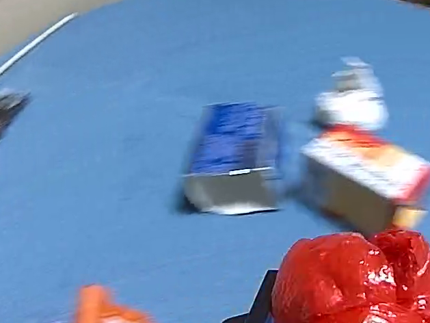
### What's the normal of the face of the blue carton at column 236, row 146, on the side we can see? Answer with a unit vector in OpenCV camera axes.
(-0.09, -0.78, -0.62)

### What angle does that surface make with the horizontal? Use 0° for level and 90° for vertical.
2°

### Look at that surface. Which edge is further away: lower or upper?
The upper edge

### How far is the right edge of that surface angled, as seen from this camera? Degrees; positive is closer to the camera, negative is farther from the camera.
5

